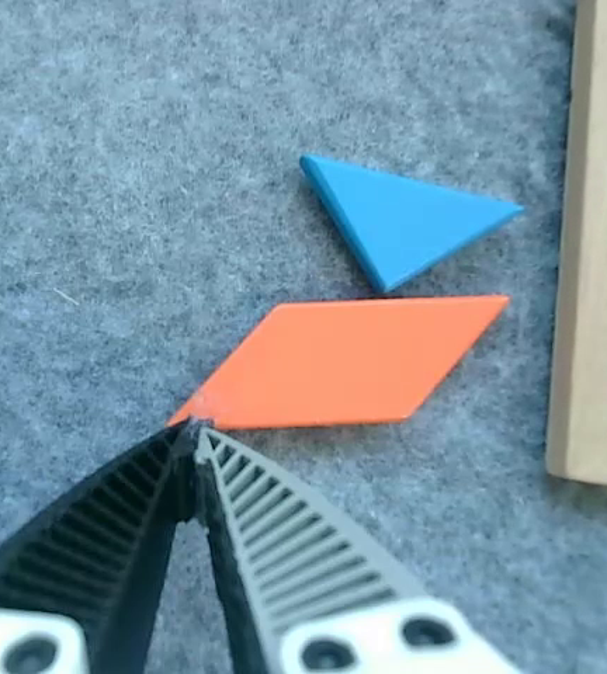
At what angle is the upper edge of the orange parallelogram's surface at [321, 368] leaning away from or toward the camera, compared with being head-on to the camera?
3 degrees away from the camera
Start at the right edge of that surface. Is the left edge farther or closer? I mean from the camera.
Closer
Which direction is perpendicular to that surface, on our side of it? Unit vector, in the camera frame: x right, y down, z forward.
(0.11, -0.10, -0.99)
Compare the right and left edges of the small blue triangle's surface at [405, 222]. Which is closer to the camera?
The left edge
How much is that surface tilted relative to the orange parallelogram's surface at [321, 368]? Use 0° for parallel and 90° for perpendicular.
3 degrees
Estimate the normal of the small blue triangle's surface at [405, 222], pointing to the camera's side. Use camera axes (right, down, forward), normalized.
(0.11, -0.05, -0.99)
